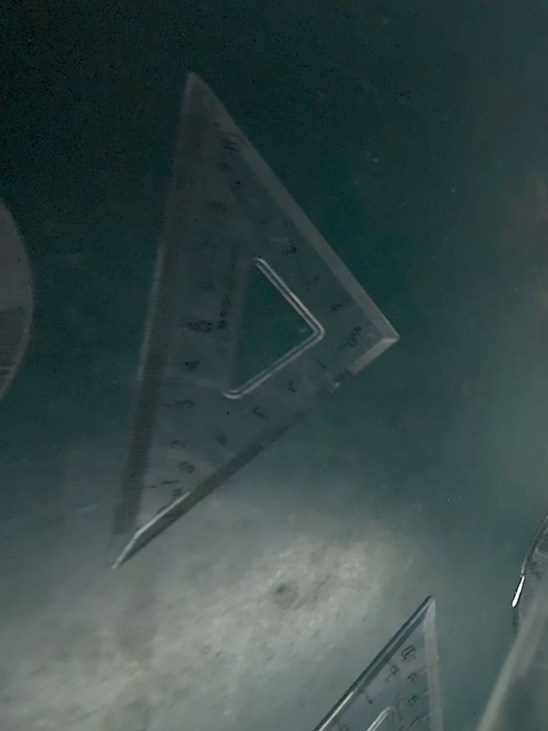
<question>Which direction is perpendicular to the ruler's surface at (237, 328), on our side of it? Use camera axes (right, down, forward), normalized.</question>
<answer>(0.28, 0.19, -0.94)</answer>
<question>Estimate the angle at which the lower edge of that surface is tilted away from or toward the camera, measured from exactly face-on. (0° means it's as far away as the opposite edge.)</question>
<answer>Away by 8 deg.</answer>
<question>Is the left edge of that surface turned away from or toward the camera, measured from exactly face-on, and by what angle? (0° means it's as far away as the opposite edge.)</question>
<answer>Toward by 14 deg.</answer>
